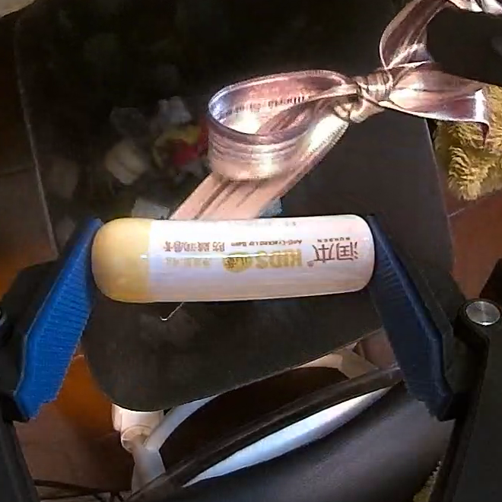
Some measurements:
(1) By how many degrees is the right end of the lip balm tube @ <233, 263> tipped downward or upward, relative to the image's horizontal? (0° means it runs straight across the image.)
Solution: 2 degrees up.
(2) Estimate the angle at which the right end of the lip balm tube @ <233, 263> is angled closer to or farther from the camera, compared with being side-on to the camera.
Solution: 7 degrees farther.
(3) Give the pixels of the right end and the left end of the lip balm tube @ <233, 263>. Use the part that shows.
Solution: <375, 254> and <91, 261>
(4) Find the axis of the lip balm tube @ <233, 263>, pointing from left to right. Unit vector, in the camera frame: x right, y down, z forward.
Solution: (0.99, -0.03, 0.15)
